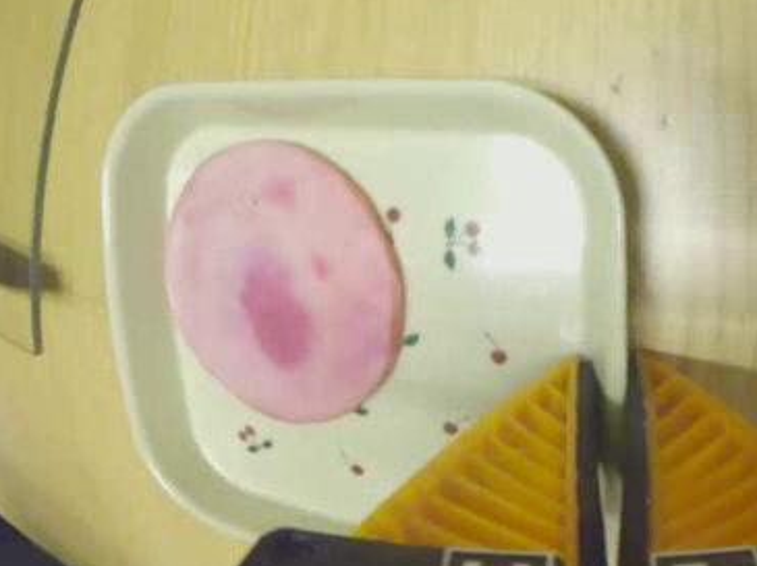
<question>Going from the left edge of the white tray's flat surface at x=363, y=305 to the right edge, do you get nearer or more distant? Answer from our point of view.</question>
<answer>Nearer.</answer>
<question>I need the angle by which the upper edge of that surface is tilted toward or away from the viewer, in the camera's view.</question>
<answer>Toward the viewer by 16 deg.</answer>
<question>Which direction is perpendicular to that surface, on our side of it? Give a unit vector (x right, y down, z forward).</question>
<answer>x=-0.44, y=0.22, z=-0.87</answer>
